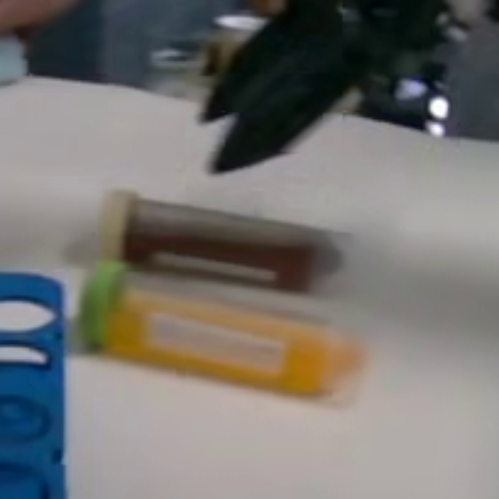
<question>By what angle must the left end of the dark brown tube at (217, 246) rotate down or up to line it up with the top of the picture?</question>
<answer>turn it down by 10 degrees</answer>
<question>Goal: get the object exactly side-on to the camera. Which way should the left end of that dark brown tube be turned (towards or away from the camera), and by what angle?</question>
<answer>turn it towards the camera by 6 degrees</answer>
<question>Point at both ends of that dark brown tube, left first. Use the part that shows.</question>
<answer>(101, 225) and (337, 269)</answer>
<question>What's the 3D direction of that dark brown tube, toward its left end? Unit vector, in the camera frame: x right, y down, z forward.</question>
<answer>[-0.98, -0.20, 0.08]</answer>
